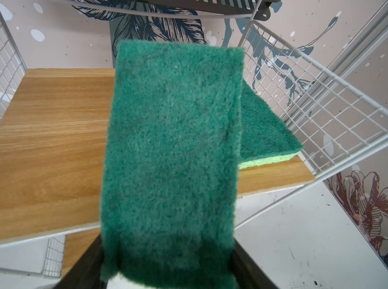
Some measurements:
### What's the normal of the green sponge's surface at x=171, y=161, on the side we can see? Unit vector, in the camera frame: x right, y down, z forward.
x=0.10, y=-0.09, z=-0.99

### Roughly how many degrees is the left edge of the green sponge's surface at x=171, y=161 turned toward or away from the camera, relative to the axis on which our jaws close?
6° away from the camera

